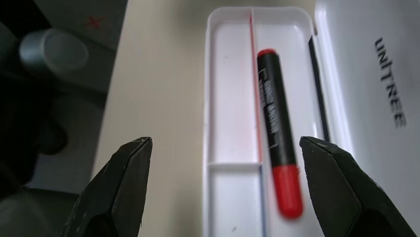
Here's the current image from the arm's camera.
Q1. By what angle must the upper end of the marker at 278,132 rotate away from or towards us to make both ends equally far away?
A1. turn it 20 degrees towards us

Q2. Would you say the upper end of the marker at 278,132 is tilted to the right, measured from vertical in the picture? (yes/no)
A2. no

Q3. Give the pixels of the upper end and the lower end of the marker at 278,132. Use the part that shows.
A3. 265,49 and 291,218

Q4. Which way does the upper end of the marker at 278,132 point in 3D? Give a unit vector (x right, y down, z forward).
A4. (-0.06, -0.92, 0.39)

